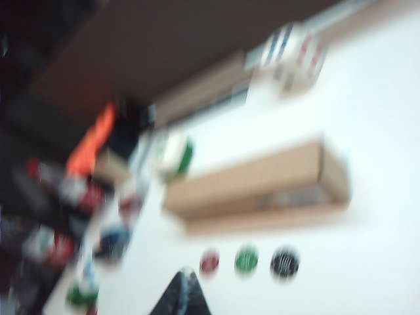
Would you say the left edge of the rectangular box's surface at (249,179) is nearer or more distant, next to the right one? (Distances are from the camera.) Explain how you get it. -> Normal (right, down, forward): (-0.66, -0.56, -0.50)
Result: more distant
